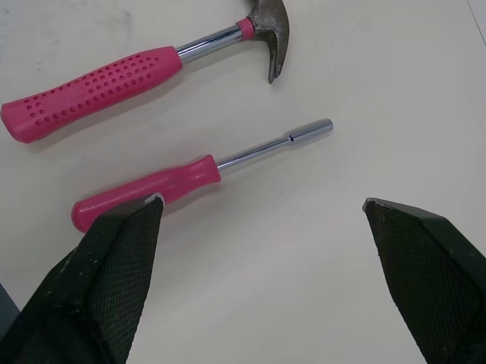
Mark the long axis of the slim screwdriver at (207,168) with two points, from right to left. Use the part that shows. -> (333,125) and (69,215)
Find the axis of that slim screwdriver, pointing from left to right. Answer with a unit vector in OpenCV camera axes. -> [0.89, -0.33, 0.33]
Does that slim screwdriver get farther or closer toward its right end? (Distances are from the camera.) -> farther
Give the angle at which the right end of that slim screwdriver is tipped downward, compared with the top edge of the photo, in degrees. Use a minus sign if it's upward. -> -19
